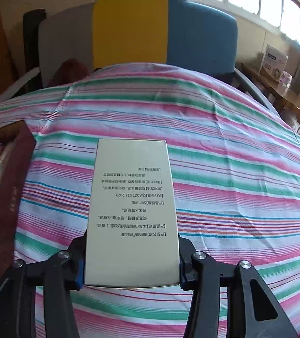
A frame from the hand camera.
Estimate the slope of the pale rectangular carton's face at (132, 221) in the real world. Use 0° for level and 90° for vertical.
4 deg
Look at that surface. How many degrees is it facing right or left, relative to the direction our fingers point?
right by 1 deg
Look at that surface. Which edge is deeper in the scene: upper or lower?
upper
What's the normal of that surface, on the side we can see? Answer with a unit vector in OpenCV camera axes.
x=0.12, y=-0.53, z=-0.84
